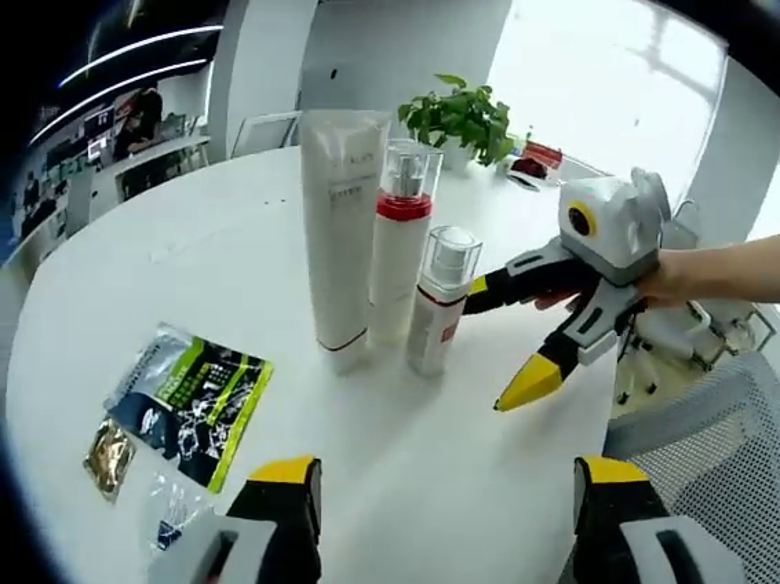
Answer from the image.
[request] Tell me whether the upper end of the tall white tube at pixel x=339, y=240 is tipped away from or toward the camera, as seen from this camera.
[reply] Toward.
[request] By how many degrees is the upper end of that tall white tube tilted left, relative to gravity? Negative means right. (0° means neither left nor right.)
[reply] 1
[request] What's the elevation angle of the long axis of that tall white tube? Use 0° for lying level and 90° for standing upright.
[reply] 87 degrees.
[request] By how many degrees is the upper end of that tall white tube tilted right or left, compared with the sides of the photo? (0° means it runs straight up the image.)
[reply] Right by 2 degrees.
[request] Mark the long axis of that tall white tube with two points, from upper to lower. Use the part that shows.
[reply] x=351, y=110 and x=343, y=372
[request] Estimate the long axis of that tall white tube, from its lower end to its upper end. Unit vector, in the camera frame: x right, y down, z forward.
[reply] x=0.09, y=-0.82, z=-0.56
